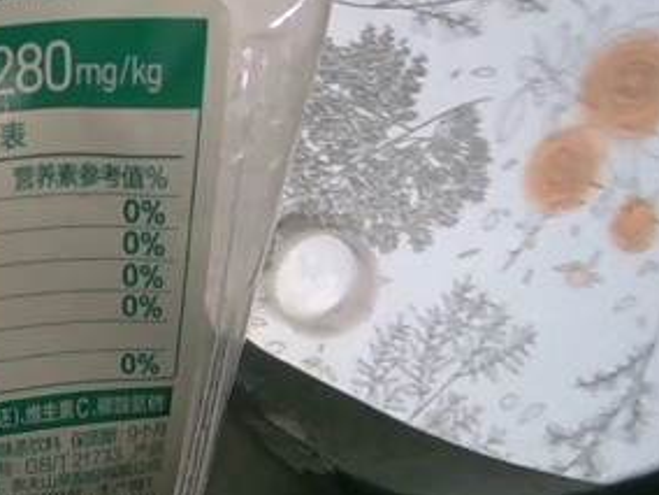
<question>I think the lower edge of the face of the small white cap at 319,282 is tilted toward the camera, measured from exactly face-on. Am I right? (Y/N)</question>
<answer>N</answer>
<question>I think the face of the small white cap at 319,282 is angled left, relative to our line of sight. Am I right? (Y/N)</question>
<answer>N</answer>
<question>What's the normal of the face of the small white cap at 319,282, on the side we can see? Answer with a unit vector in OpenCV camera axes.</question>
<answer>x=0.42, y=0.20, z=-0.88</answer>
